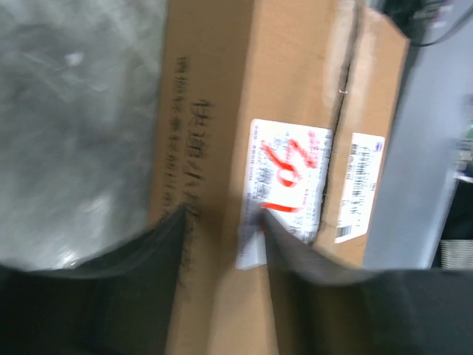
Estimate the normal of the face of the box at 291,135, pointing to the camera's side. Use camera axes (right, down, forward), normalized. (0.61, 0.18, -0.78)
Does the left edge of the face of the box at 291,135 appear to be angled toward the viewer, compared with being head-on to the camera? yep
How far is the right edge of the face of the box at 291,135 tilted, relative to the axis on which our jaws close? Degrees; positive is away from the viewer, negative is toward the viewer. 38
